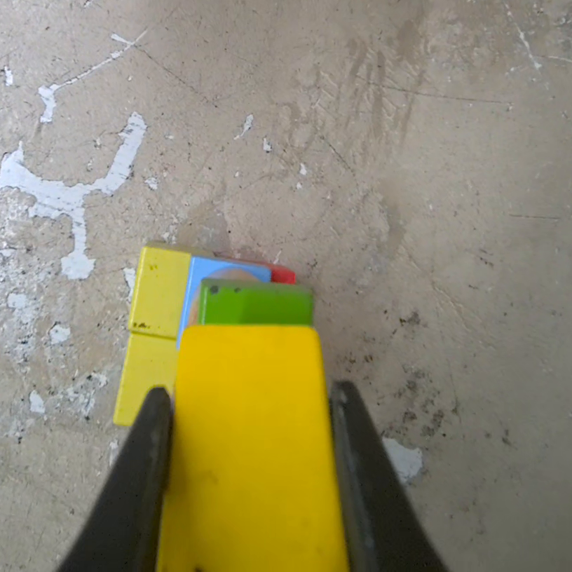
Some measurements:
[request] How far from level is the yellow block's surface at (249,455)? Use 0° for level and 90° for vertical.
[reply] 36°.
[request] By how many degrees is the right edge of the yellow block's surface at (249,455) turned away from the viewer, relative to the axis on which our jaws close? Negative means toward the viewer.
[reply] -2
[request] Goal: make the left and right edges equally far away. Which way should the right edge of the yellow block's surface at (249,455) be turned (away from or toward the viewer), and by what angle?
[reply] 0°.
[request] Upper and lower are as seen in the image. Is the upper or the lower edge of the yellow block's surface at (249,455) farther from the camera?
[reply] The upper edge.
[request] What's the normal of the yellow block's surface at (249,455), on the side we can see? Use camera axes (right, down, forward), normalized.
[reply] (0.05, -0.45, -0.89)
